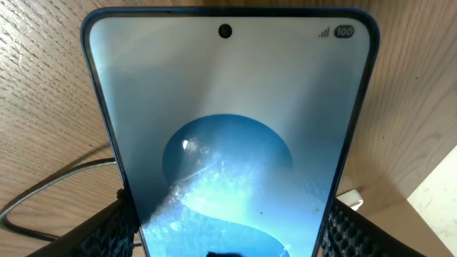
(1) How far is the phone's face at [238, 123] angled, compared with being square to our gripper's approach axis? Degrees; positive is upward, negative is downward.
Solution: -1
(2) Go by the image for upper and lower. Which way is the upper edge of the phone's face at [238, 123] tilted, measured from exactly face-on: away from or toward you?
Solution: Toward.
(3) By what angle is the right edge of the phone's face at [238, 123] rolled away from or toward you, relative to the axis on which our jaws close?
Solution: 3 degrees toward.
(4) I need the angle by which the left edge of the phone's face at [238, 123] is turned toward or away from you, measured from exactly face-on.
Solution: 1 degree away.
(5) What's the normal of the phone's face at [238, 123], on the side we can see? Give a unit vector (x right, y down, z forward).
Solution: (-0.06, 0.45, -0.89)
